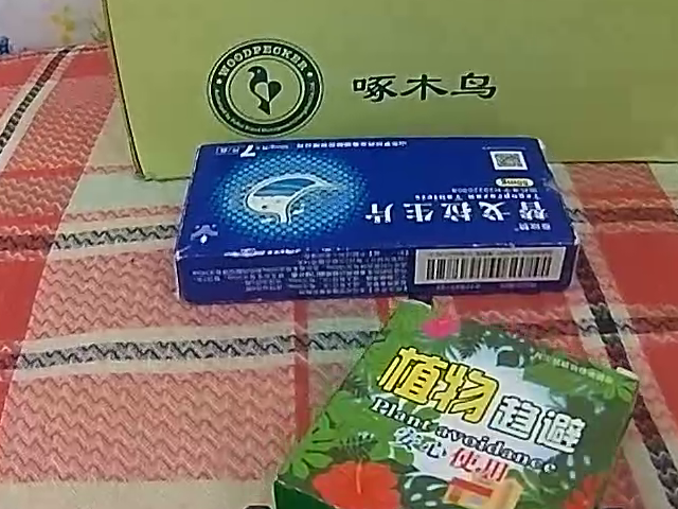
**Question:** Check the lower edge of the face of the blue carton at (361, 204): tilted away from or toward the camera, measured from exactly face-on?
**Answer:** Toward.

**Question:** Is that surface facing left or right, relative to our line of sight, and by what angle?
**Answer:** 0°.

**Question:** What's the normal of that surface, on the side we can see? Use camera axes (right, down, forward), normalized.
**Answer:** x=-0.02, y=-0.75, z=-0.66

